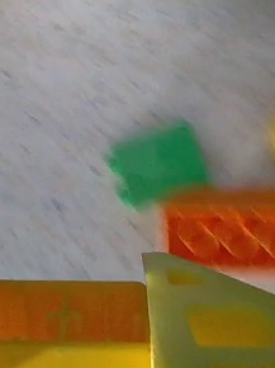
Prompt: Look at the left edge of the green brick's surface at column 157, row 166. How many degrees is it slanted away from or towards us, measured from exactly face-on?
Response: Away from us by 4°.

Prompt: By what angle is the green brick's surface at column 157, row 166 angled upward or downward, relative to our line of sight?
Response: Upward by 2°.

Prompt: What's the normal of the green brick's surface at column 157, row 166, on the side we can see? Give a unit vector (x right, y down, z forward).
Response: x=-0.12, y=-0.01, z=-0.99

